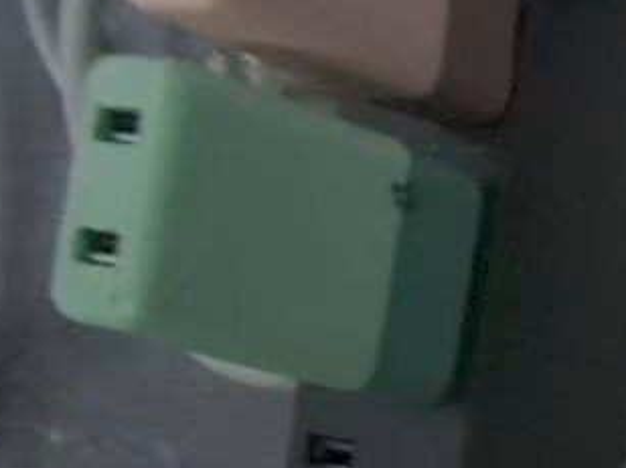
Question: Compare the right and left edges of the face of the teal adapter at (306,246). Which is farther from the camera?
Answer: Right

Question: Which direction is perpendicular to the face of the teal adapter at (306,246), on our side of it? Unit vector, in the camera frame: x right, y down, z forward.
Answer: (0.45, 0.02, -0.89)

